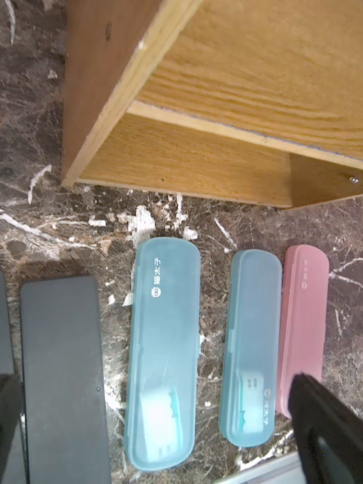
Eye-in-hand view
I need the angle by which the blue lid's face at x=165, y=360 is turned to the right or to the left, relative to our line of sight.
28 degrees to the right
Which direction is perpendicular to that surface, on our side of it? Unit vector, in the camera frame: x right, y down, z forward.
(0.50, -0.06, -0.86)
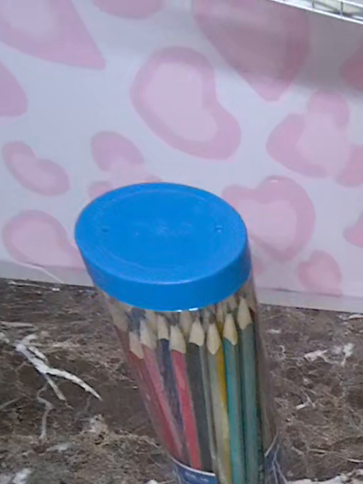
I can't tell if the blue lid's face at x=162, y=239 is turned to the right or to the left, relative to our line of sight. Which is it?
to the left
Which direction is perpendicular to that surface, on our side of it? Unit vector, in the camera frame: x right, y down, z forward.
(-0.14, -0.77, -0.62)
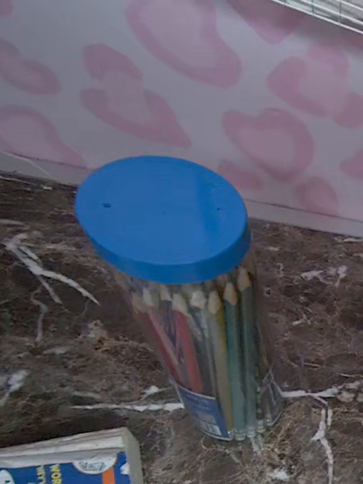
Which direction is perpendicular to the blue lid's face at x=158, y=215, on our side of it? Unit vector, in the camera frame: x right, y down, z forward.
(-0.17, -0.63, -0.76)
